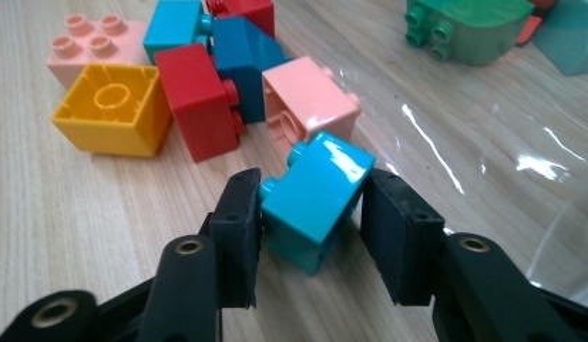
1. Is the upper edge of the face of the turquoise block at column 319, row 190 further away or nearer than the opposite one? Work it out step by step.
Normal (right, down, forward): [0.02, -0.50, -0.87]
Result: Further away
